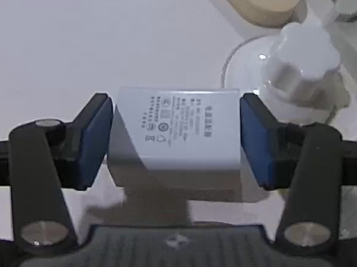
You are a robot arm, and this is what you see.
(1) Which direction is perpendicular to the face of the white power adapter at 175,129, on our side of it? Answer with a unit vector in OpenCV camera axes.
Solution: (-0.06, -0.43, -0.90)
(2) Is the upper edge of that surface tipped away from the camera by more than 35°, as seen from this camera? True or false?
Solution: False.
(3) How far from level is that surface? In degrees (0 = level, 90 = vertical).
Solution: 14°.
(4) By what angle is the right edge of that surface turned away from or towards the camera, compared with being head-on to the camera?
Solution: 4° towards.
